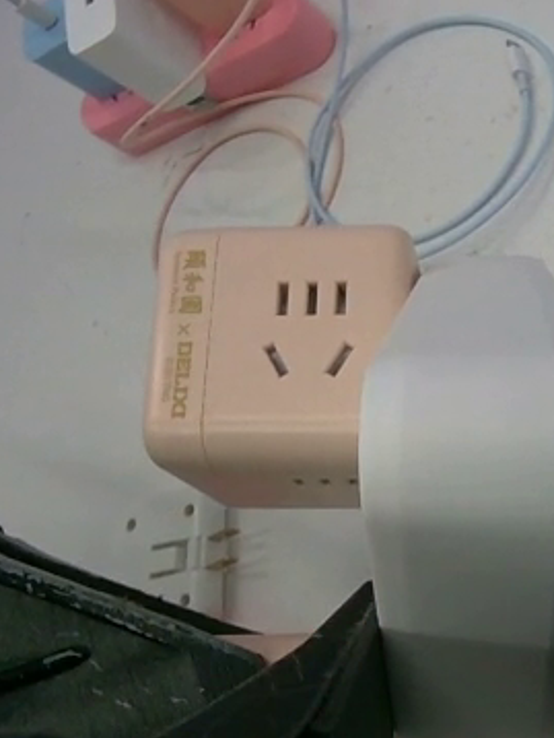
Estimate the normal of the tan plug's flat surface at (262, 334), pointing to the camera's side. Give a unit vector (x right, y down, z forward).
x=-0.30, y=-0.37, z=-0.88
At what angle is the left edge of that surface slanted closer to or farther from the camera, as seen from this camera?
Farther from the camera by 20°.
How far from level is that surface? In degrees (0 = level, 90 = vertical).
23°.
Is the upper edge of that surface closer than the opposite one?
No.
